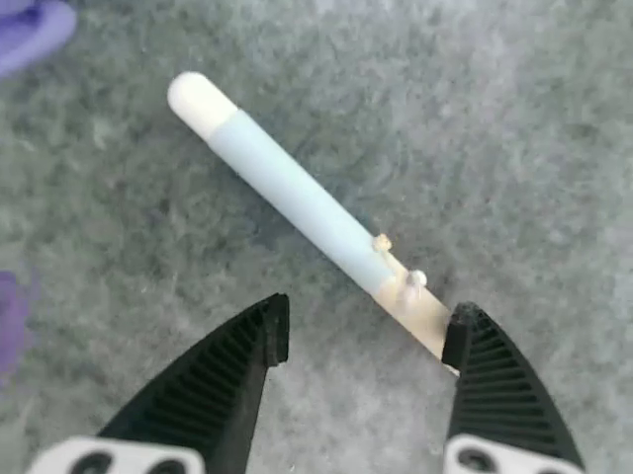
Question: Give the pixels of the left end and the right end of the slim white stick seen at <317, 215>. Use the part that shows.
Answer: <175, 78> and <453, 345>

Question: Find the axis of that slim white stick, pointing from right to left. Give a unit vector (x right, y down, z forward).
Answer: (-0.71, -0.67, -0.22)

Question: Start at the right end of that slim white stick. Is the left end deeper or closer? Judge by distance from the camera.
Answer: Closer

